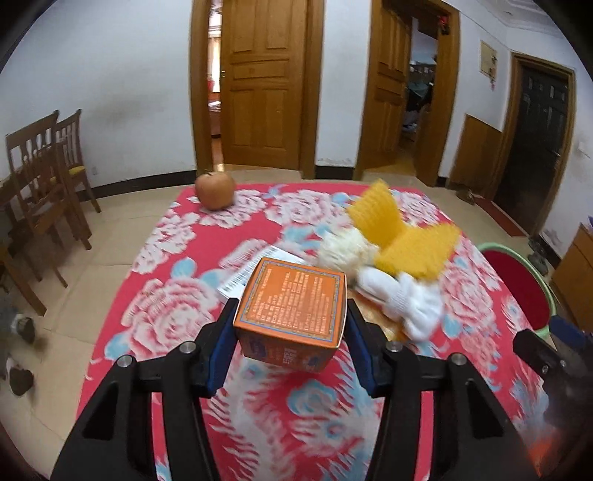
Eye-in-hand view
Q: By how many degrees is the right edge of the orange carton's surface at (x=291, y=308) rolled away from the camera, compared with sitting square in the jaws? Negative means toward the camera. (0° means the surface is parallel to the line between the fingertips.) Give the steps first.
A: Normal (right, down, forward): [0.08, -0.74, -0.67]
Line between the fingertips: [1.00, 0.01, 0.02]
Result: 4
